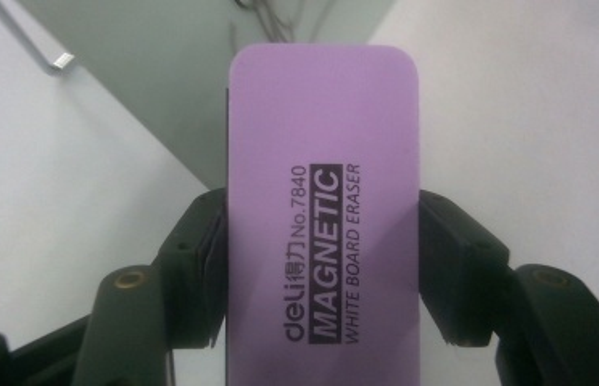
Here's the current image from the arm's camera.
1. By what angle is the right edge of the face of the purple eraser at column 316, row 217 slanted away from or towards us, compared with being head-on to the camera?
7 degrees away from us.
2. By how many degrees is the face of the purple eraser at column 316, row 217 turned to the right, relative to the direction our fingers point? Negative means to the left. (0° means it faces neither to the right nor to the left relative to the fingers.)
2
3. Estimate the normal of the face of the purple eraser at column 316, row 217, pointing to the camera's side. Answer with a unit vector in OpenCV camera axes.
[0.07, -0.08, -0.99]
